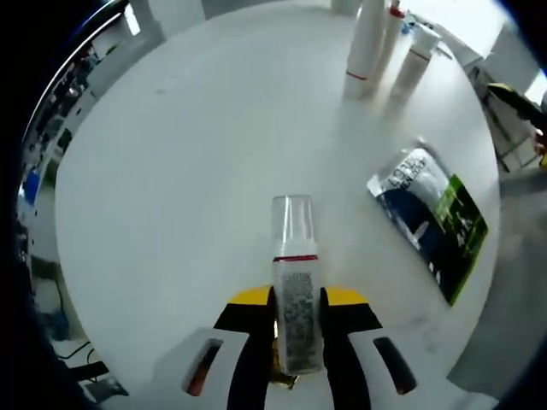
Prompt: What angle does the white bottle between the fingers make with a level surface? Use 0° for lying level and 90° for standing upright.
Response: 6°

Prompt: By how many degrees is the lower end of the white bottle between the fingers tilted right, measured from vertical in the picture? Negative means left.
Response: 3

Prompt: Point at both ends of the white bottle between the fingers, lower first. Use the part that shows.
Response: x=300, y=374 and x=292, y=195

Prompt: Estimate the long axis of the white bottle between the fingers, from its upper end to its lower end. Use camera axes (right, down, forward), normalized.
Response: x=0.00, y=0.91, z=-0.41

